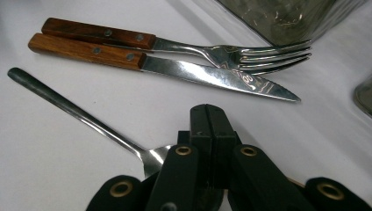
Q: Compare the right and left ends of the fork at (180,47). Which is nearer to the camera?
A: Right.
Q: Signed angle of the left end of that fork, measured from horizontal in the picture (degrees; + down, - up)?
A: -9
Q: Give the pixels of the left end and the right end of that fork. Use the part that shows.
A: (41,26) and (305,68)
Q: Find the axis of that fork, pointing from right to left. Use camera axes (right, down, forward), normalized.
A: [-0.98, -0.19, 0.12]
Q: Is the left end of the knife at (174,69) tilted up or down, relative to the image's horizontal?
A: Up.
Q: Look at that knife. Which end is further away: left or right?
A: Left.
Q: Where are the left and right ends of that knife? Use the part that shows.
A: (28,39) and (301,95)
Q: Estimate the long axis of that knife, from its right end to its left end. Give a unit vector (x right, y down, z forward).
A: [-0.97, -0.22, 0.13]
